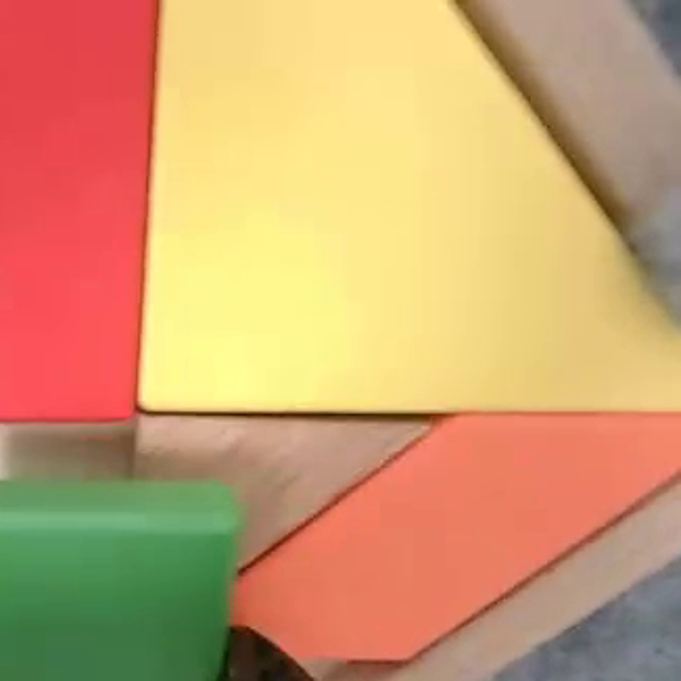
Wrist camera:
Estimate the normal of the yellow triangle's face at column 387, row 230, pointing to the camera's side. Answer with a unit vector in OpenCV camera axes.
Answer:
(0.29, 0.28, -0.91)
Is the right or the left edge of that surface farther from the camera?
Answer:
the right edge
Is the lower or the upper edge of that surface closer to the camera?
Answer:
the upper edge
